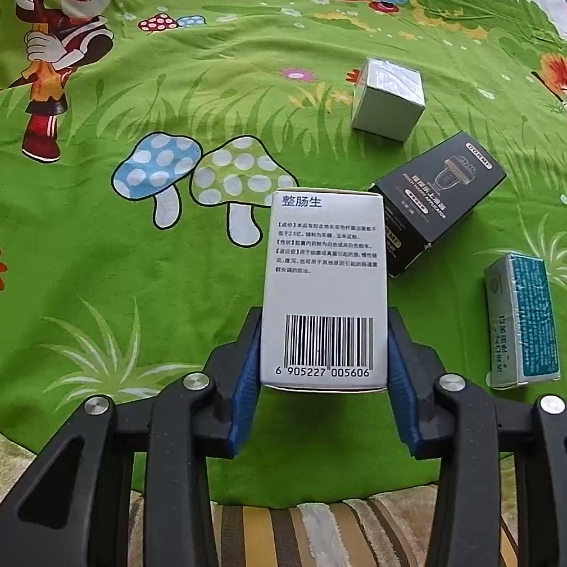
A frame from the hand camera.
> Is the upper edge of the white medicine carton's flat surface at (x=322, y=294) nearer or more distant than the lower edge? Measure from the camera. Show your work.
Normal (right, down, forward): x=-0.04, y=-0.27, z=-0.96
Result: more distant
